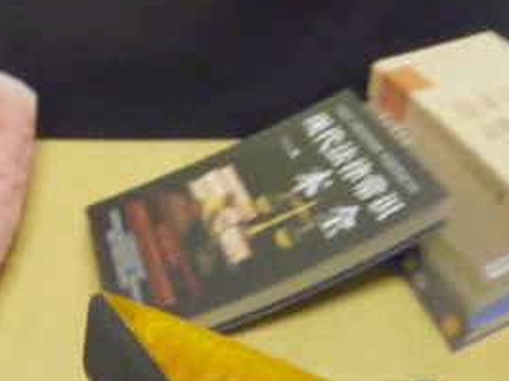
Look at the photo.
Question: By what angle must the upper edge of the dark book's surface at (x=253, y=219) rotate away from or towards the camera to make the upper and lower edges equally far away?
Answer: Turn it towards the camera by 35 deg.

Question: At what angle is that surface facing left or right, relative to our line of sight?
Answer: Left by 16 deg.

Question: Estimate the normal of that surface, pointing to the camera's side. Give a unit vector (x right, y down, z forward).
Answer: [-0.23, -0.60, -0.77]

